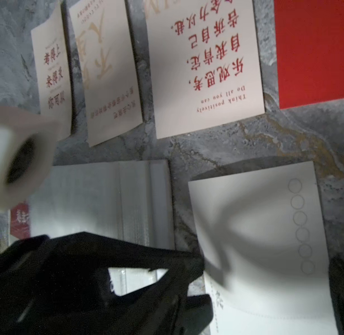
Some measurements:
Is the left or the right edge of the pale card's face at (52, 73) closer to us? right
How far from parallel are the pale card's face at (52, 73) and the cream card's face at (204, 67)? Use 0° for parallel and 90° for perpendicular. 0°
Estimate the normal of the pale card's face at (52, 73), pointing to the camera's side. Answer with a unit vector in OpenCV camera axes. [-0.77, 0.07, -0.63]
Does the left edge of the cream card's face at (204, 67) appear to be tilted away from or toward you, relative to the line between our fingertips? away
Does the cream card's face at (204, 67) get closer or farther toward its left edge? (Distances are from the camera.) farther
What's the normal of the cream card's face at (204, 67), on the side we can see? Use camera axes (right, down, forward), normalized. [-0.77, 0.07, -0.63]
